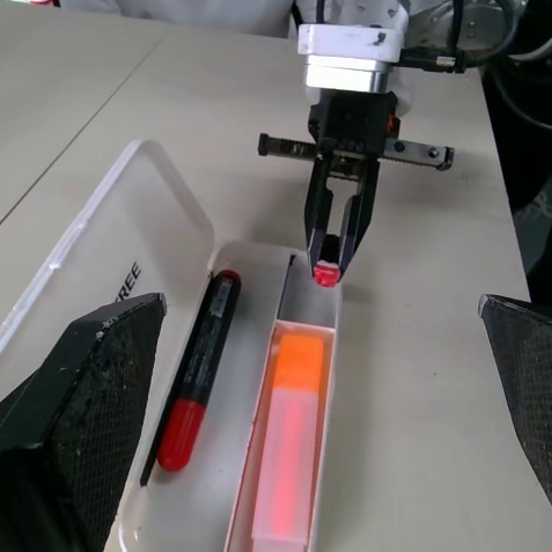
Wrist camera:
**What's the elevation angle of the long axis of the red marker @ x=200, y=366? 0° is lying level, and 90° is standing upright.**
3°.

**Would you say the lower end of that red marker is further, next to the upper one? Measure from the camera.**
No.

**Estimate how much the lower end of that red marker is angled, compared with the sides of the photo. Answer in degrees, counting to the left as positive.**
17

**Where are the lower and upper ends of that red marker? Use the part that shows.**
x=169, y=471 and x=229, y=270

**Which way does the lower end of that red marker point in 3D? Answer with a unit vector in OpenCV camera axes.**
[-0.16, 0.76, -0.62]

